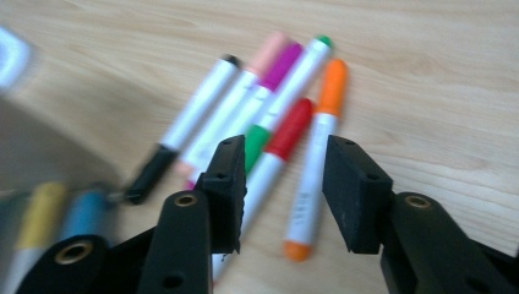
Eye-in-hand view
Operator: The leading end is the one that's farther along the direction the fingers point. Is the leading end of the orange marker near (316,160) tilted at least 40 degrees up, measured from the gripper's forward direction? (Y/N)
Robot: Y
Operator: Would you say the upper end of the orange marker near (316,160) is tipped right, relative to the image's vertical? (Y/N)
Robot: Y
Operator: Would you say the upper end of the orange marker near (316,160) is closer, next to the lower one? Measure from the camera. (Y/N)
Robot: N
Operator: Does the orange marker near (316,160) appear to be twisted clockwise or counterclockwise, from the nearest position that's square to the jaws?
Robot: Clockwise.
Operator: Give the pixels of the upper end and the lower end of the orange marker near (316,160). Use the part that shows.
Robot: (338,59) and (294,260)
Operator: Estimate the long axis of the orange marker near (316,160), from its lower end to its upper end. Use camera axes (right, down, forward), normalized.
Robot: x=0.27, y=-0.91, z=0.32
